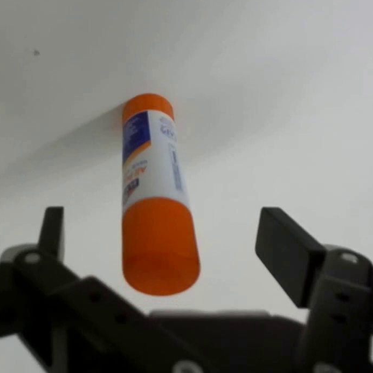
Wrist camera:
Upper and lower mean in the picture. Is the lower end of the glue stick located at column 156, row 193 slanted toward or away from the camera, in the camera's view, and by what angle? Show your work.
Ends: lower column 172, row 294; upper column 140, row 94
Axis, upper to lower (right, down, forward): x=0.16, y=0.70, z=-0.70
Result: toward by 47°

